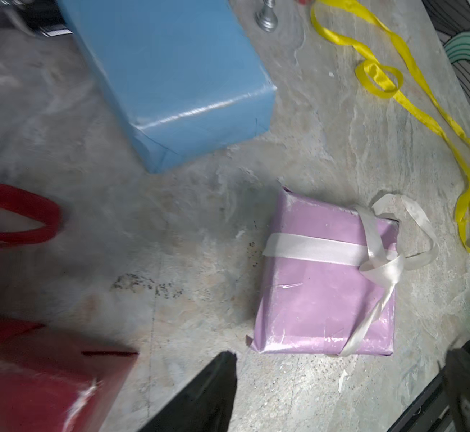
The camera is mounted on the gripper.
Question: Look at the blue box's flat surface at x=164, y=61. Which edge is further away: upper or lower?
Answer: upper

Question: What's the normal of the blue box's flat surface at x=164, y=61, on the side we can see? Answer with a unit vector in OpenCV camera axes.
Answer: [0.01, -0.22, -0.98]

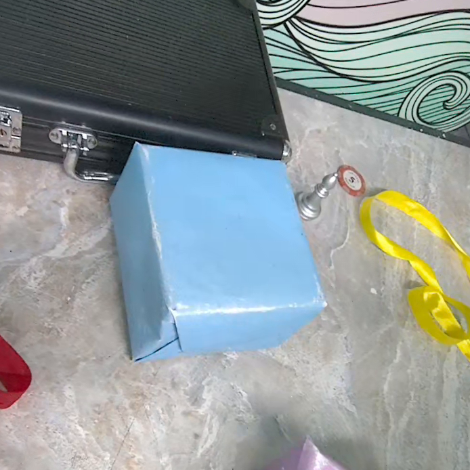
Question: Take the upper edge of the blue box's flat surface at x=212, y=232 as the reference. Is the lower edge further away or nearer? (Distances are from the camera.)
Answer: nearer

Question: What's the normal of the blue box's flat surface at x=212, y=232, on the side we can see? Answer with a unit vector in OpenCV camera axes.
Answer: [0.43, -0.52, -0.74]

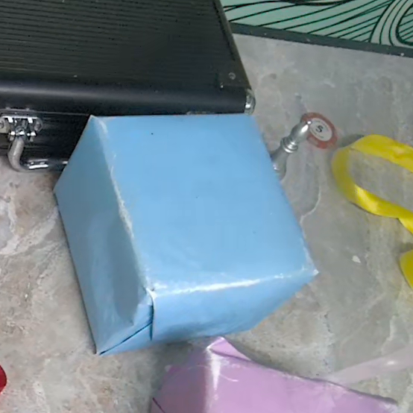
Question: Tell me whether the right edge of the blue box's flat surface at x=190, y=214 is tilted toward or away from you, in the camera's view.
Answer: away

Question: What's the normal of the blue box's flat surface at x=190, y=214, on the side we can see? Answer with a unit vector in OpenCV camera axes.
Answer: [0.48, -0.57, -0.67]

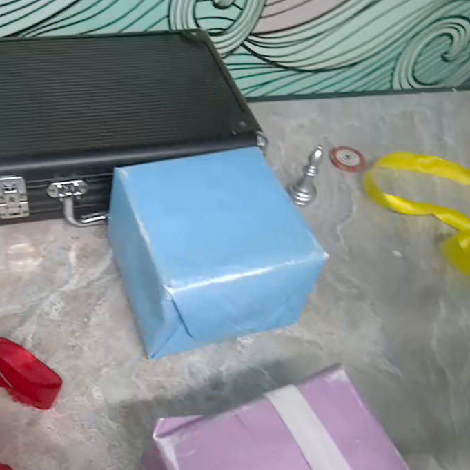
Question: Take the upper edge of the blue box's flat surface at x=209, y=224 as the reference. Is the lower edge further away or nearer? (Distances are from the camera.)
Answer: nearer

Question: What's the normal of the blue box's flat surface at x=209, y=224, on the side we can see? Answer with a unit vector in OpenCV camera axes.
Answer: [0.22, -0.70, -0.68]

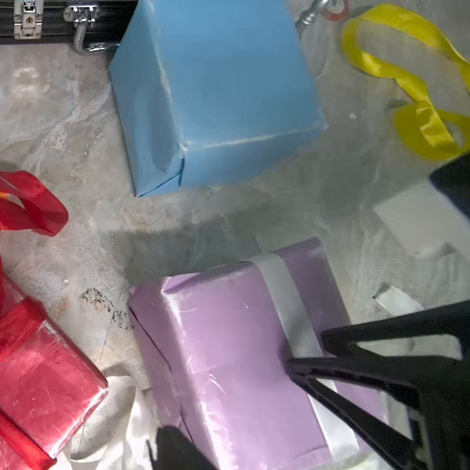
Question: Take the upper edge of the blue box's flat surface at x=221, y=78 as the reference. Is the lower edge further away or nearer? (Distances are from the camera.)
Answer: nearer

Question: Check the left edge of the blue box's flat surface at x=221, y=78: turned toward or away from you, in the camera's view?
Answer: toward

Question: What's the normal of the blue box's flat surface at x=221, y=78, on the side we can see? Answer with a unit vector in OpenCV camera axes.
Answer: [0.59, -0.23, -0.77]

